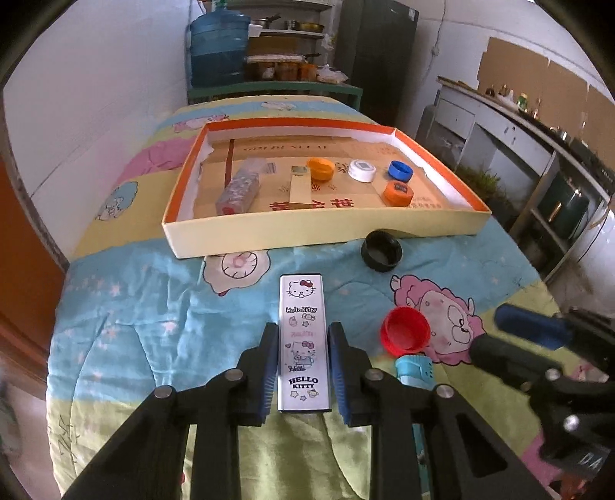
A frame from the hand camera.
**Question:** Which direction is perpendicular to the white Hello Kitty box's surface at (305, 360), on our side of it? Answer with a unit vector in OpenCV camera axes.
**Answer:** (0.04, -0.62, -0.78)

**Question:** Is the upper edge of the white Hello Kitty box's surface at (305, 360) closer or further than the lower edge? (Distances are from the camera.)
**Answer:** Further

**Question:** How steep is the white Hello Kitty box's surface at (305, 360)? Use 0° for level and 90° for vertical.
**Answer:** 6 degrees

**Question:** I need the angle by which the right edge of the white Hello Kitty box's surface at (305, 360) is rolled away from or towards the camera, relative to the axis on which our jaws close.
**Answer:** Away by 1 degree

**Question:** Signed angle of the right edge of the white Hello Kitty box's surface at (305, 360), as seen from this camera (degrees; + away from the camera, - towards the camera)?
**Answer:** 2

